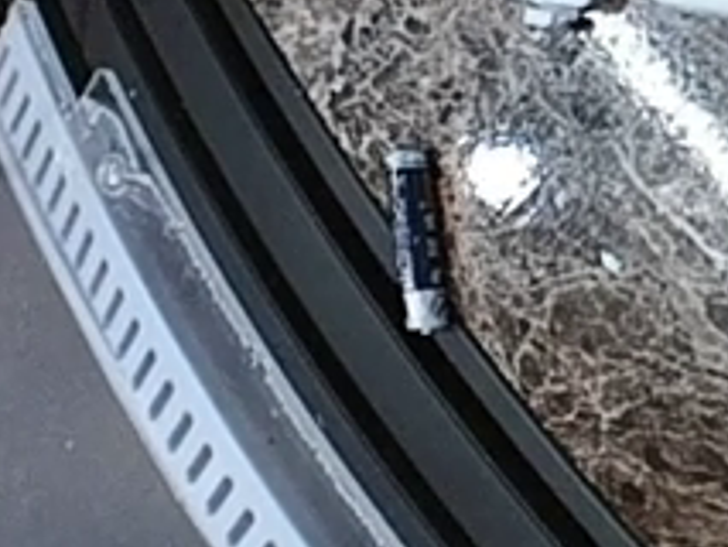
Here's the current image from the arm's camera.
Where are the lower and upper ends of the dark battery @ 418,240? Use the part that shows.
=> 430,333 and 408,148
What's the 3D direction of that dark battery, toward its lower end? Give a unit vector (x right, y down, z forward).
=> x=0.10, y=0.99, z=0.00
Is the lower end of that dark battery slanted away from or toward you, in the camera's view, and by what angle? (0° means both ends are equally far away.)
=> 1° toward
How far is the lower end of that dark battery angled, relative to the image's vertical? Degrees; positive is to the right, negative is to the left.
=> 7
